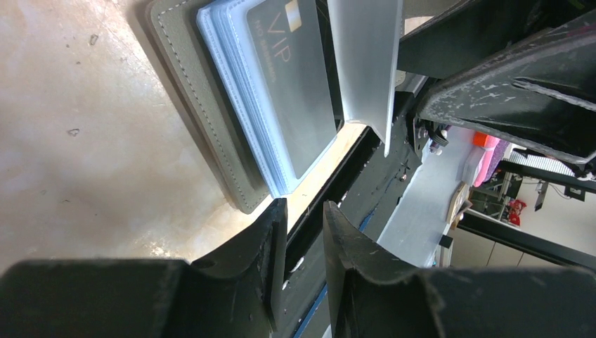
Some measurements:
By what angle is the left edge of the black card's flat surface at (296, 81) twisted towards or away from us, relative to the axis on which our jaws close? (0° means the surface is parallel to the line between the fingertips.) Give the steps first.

Normal (right, down, forward): (0.80, 0.24, -0.56)
Line between the fingertips: (1.00, 0.00, -0.02)
Result: Towards by 54 degrees.

